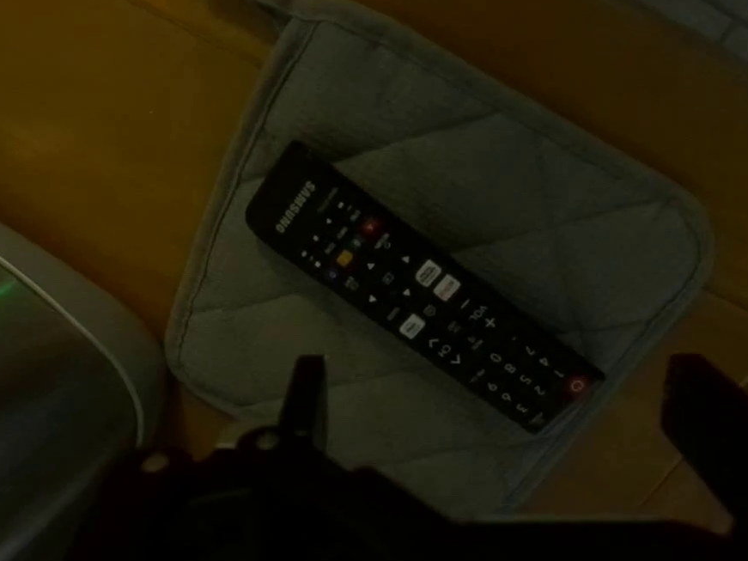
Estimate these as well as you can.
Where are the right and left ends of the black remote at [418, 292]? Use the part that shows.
[575, 413] and [266, 175]
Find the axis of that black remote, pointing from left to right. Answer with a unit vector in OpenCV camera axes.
x=0.79, y=0.59, z=0.17
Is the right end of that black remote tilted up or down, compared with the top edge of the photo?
down
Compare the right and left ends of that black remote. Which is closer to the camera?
left
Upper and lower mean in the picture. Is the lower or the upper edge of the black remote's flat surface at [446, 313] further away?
lower
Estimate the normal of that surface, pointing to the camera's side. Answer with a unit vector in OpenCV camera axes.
x=-0.09, y=0.39, z=-0.91
